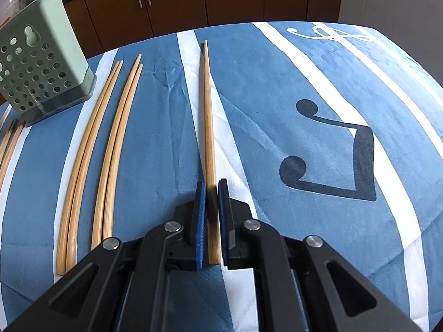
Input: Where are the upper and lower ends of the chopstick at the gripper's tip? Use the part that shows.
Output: x=204, y=40 and x=215, y=264
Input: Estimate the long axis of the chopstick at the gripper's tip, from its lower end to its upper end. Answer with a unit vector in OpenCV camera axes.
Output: [-0.07, -0.86, 0.51]
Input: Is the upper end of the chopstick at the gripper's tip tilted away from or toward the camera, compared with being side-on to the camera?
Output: away
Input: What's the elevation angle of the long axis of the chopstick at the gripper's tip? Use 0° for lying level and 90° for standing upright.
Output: 1°
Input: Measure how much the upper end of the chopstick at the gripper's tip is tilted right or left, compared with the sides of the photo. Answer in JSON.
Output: {"direction": "left", "degrees": 3}
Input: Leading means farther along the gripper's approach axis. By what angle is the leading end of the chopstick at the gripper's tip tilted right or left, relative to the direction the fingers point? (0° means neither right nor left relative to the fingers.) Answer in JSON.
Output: {"direction": "left", "degrees": 3}
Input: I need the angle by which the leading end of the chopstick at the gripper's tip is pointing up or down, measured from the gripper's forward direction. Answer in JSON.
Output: {"direction": "up", "degrees": 36}
